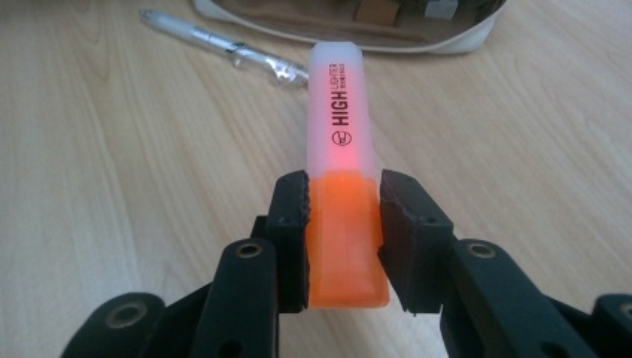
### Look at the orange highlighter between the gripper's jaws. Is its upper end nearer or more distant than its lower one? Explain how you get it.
Ends: upper (x=334, y=41); lower (x=348, y=307)
Axis, lower to upper (right, down, forward): [0.00, -0.83, 0.56]
Result: more distant

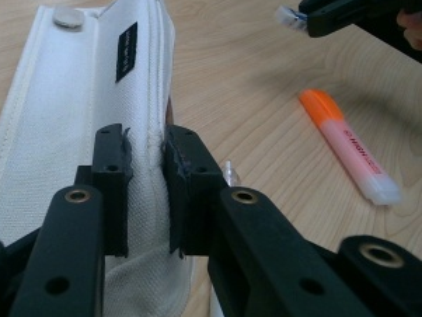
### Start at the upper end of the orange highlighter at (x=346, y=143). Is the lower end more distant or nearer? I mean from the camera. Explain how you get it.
Ends: lower (x=390, y=205); upper (x=308, y=88)
Axis, upper to lower (right, down, forward): [0.29, 0.82, -0.50]
Result: nearer

